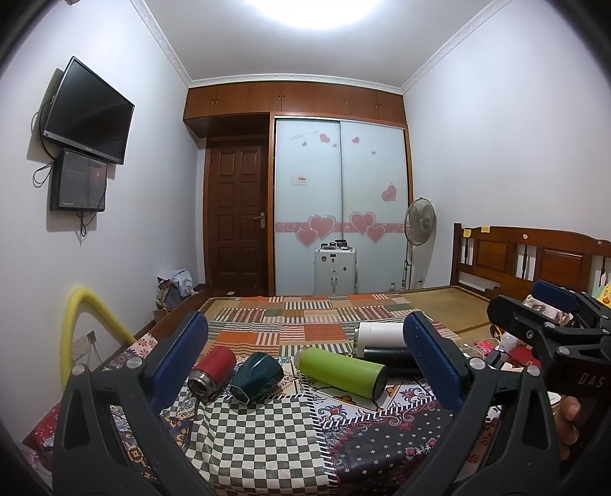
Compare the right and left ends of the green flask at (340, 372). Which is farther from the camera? The left end
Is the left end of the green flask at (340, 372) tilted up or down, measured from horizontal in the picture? Up
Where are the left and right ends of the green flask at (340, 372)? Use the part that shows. (295, 354) and (385, 388)
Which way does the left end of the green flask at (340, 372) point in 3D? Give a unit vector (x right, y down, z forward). [-0.75, -0.05, 0.66]
